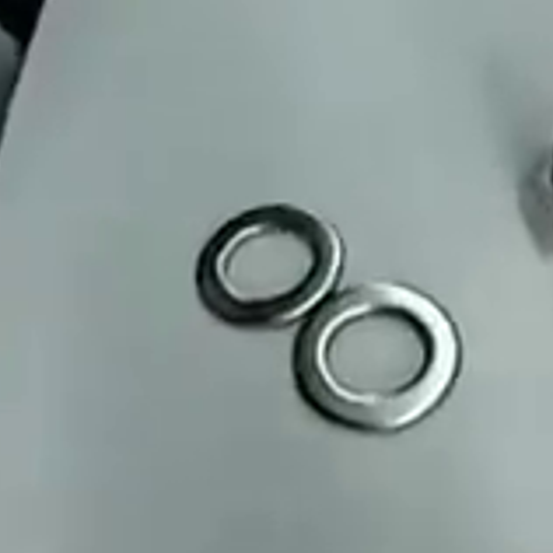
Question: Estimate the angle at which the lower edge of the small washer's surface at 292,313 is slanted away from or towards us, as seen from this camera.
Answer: Towards by 35°.

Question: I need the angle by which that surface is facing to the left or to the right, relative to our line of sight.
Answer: Left by 12°.

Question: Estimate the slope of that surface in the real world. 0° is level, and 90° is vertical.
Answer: 0°.

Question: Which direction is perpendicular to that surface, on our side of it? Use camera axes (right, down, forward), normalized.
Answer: x=-0.19, y=-0.61, z=-0.77

